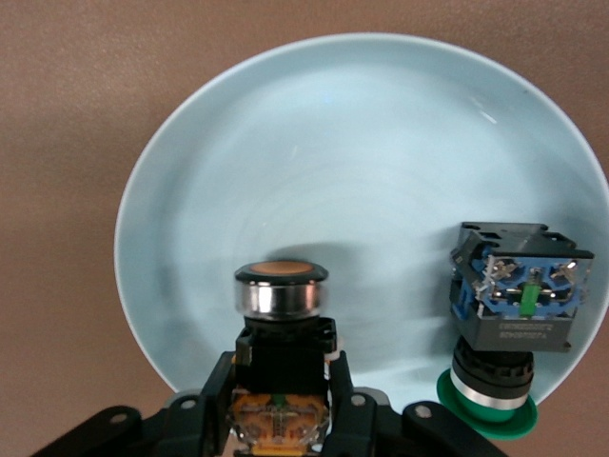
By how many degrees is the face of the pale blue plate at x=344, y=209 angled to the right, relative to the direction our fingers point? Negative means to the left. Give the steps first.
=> Normal (right, down, forward): [-0.07, 0.40, -0.91]
Fingers: [0.01, -0.08, 1.00]
Result: -4
